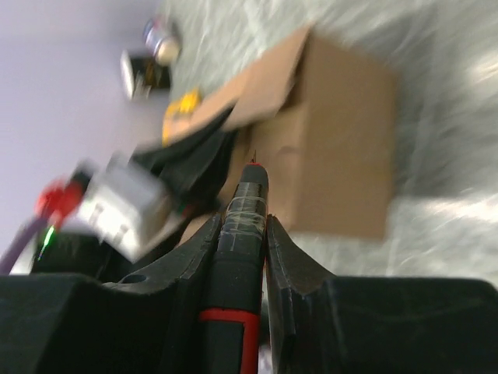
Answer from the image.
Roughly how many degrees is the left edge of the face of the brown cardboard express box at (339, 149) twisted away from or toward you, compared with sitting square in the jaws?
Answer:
31° toward me.
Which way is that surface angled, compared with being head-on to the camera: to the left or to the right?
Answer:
To the right.
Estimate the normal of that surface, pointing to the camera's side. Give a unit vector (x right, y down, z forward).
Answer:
[0.49, 0.01, -0.87]
